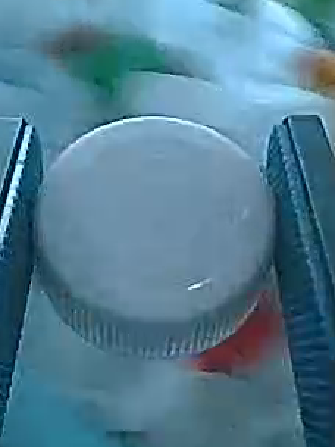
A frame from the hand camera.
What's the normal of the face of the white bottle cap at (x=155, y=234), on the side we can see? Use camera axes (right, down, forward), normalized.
(-0.05, -0.39, -0.92)

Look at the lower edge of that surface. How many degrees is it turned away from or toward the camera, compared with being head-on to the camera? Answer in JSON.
{"direction": "toward", "degrees": 22}

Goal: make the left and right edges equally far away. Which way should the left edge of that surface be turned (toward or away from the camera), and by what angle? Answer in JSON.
{"turn": "toward", "degrees": 4}

